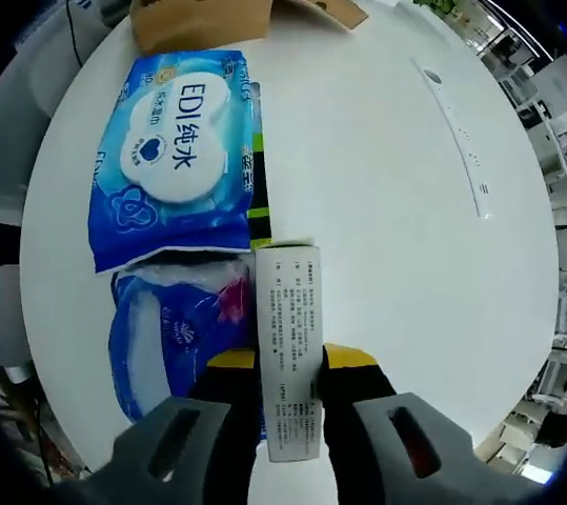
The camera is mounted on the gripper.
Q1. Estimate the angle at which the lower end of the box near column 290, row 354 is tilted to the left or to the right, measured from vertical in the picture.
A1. 1 degree to the right

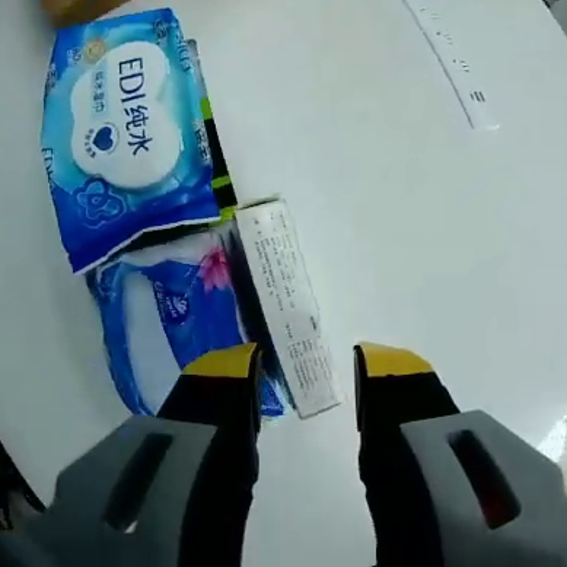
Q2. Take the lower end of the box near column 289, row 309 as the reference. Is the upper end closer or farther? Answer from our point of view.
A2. closer

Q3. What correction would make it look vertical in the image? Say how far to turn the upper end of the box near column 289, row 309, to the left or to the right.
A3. turn it 17 degrees to the right

